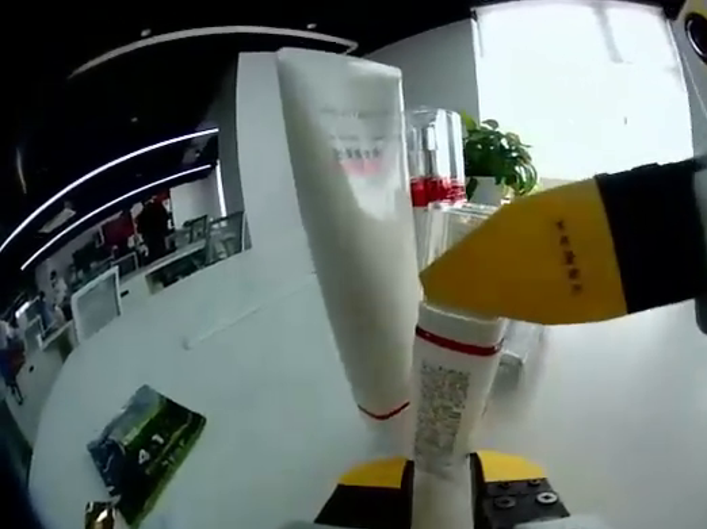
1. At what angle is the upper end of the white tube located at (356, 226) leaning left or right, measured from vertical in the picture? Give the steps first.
Ends: upper (343, 37); lower (393, 417)
Result: 8 degrees left.
